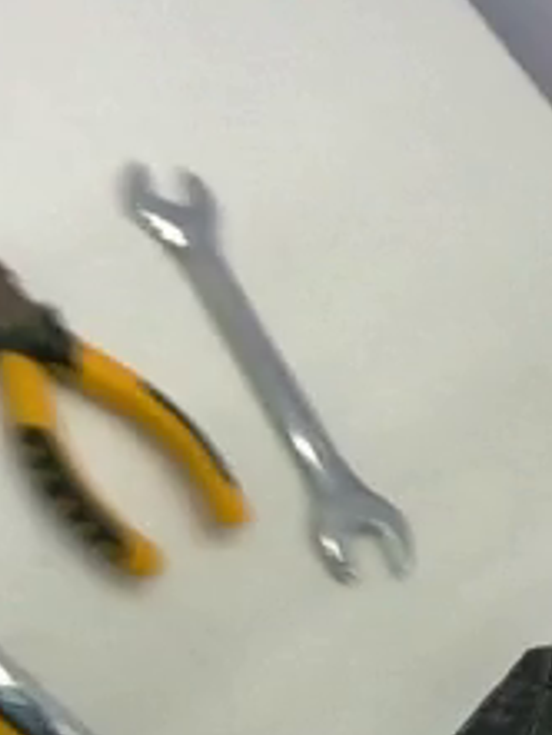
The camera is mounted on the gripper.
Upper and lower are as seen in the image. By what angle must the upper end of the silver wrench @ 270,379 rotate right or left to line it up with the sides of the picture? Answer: turn it right by 29 degrees
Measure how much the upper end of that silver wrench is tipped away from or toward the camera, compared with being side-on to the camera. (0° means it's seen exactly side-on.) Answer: away by 19 degrees
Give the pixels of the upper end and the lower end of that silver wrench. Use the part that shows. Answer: 146,157 and 386,583
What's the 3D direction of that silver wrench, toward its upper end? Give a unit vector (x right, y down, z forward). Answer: [-0.45, -0.83, 0.32]
